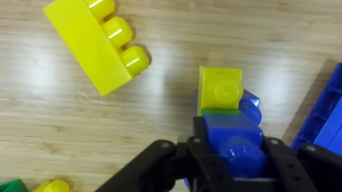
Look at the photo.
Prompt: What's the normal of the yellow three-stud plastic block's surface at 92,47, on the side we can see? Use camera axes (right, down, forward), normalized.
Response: (-0.07, 0.22, -0.97)

